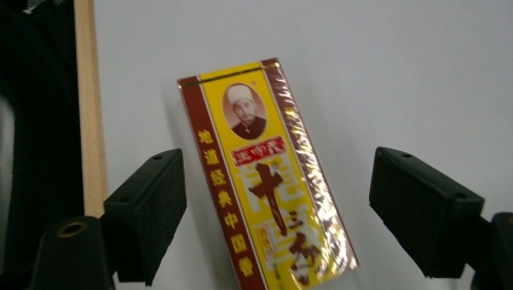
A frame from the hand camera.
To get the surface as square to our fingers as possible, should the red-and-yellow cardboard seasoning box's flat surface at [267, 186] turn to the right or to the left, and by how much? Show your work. Normal (right, down, forward): (0.14, -0.20, -0.97)
Fingers: (-0.01, -0.31, 0.95)
Result: Turn it 9° left
